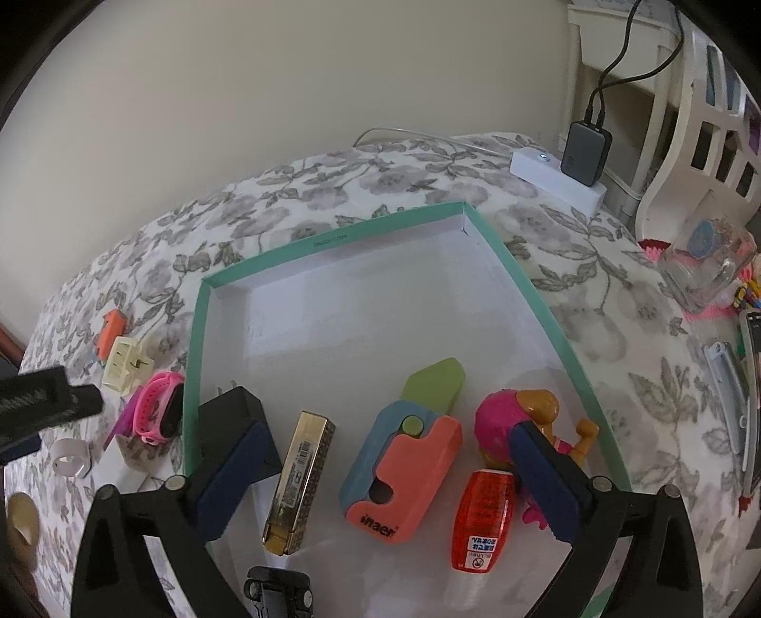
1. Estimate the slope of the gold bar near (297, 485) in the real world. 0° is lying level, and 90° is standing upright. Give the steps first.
Ends: lower (278, 556); upper (318, 414)
Axis, upper to lower (right, down, forward): [-0.25, 0.82, -0.51]
Up: [-0.13, -0.59, -0.80]
Result: 2 deg
